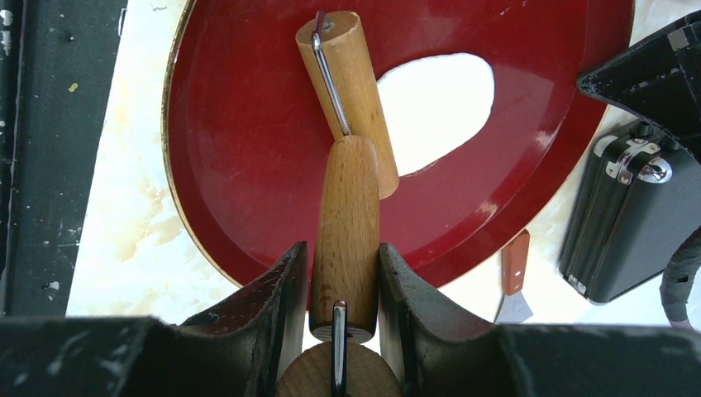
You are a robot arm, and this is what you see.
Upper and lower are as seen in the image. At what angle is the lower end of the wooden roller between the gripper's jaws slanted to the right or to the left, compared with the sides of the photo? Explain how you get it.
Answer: Ends: lower (341, 341); upper (352, 136)
Result: to the left by 3°
